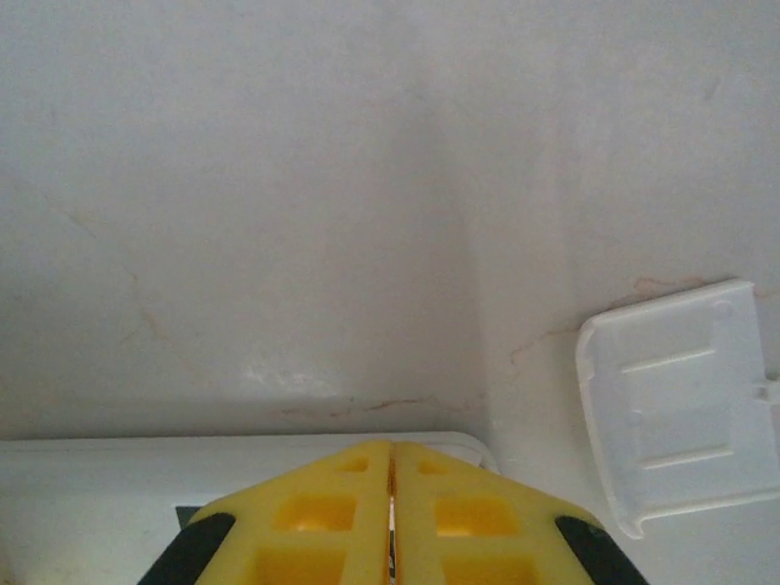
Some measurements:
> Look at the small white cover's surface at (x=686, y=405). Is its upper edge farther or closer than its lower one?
closer
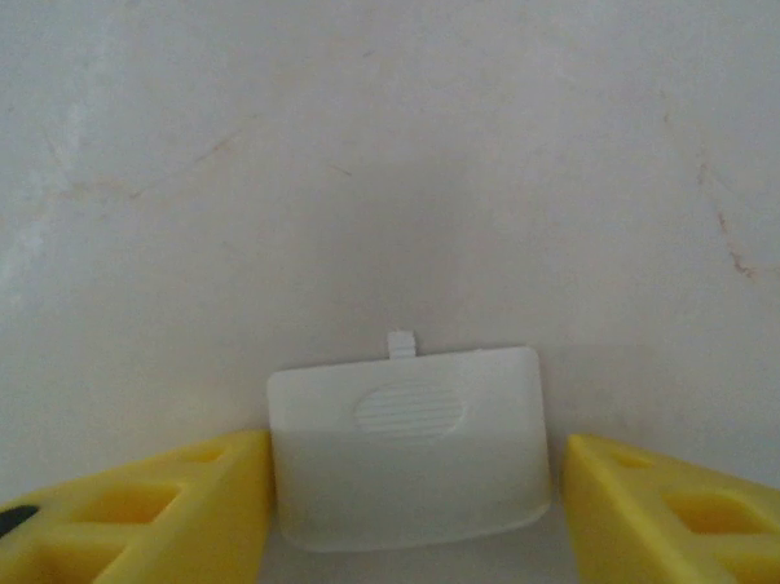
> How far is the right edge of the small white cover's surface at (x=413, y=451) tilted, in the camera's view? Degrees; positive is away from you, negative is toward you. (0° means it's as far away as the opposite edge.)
4
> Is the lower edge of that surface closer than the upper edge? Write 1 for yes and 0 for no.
0
